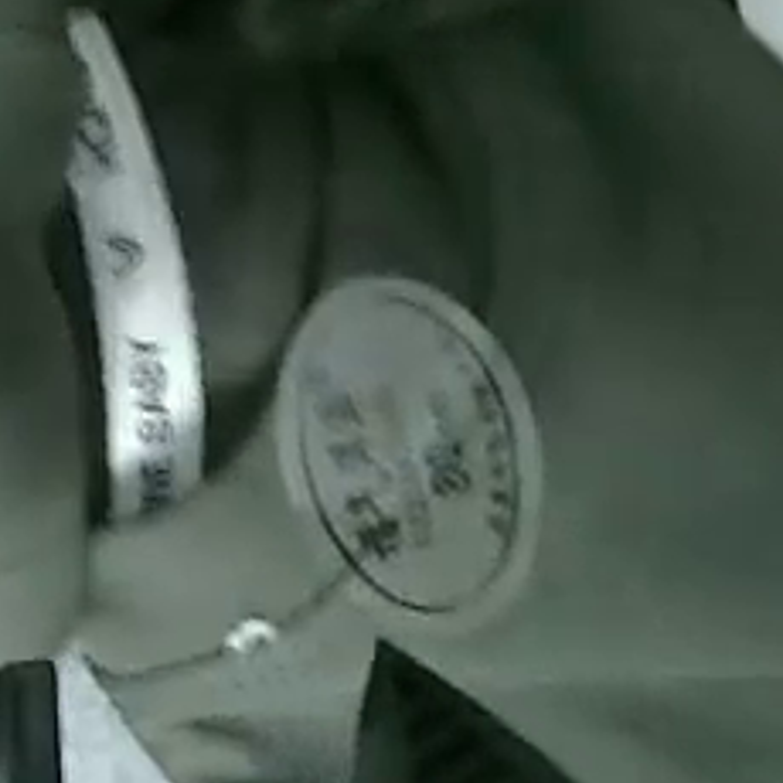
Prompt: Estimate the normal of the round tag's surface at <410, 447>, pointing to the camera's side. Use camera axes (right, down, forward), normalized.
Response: (0.02, 0.13, -0.99)

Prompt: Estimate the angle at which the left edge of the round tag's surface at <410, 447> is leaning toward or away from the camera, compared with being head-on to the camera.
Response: Toward by 2°.

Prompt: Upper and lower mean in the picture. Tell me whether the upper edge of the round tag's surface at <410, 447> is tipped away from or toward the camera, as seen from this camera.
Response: Toward.

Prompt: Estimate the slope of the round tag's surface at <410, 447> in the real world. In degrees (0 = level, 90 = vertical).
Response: 2°.

